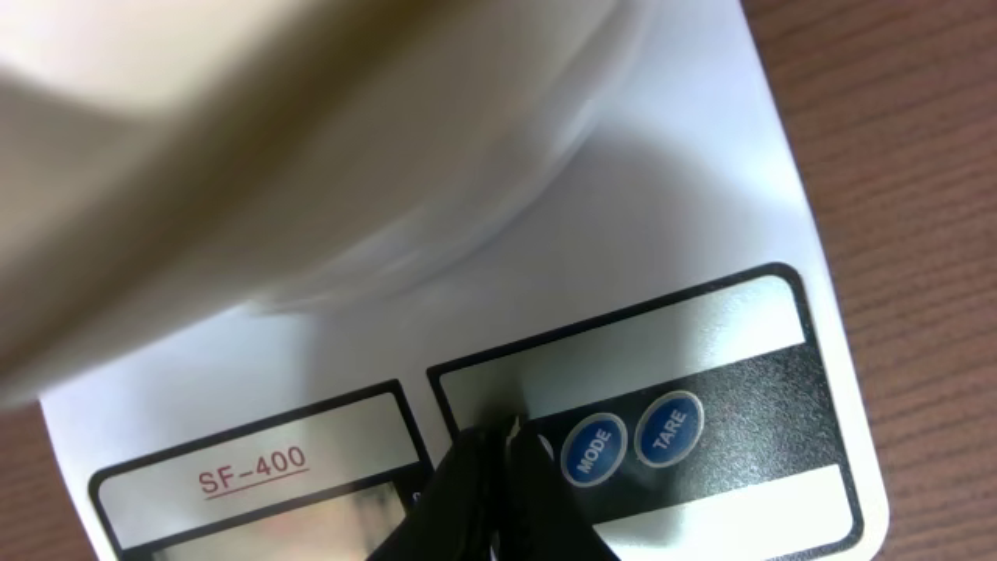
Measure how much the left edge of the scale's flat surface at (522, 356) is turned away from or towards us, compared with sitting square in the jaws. 3 degrees away.
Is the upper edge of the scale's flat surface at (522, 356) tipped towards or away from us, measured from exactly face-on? Towards.
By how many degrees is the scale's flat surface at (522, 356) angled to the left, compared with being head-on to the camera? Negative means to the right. 1
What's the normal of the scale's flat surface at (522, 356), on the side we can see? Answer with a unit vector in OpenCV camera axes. x=-0.07, y=0.10, z=-0.99
